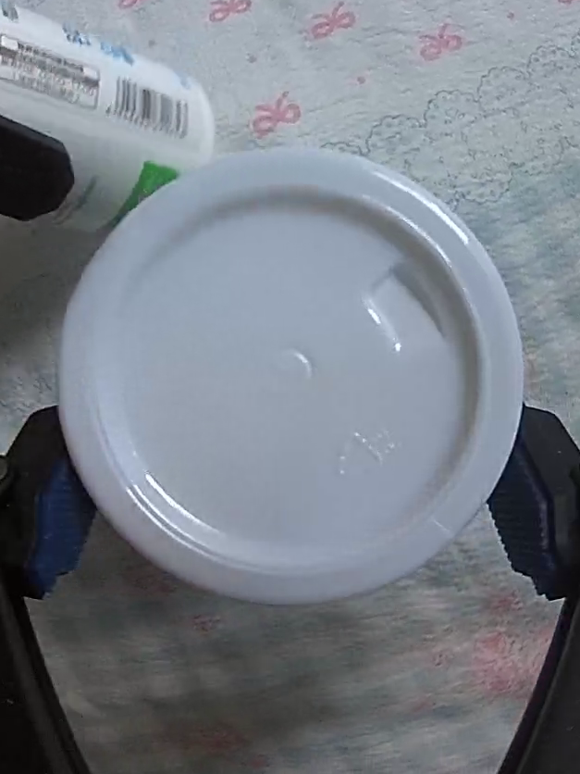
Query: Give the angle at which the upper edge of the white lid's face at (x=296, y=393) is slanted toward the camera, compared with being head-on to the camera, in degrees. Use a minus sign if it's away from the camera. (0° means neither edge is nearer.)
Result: 4
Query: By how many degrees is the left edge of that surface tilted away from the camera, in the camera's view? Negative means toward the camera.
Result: 2
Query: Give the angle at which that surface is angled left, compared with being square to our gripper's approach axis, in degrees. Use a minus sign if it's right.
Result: 3
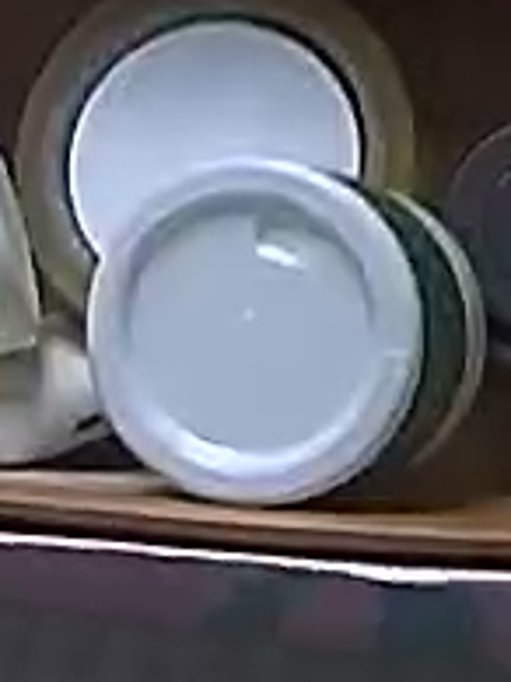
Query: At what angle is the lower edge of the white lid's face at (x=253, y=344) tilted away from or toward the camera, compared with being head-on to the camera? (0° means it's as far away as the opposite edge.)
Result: Toward the camera by 3 deg
